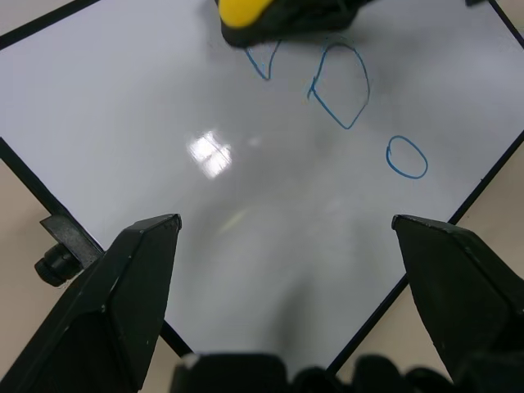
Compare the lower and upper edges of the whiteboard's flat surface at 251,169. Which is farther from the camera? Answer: Upper.
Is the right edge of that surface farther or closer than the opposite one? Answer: Farther.
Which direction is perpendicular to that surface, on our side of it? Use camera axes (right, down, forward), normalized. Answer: [0.27, -0.16, -0.95]
